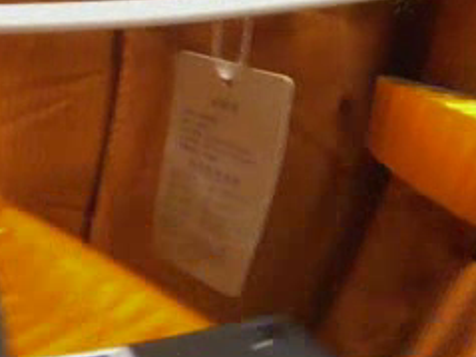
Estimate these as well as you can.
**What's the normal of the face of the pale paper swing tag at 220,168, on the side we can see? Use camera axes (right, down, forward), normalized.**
(-0.36, 0.40, -0.84)

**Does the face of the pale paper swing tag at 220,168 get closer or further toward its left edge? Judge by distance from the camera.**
further

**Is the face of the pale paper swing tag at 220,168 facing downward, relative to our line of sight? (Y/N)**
Y

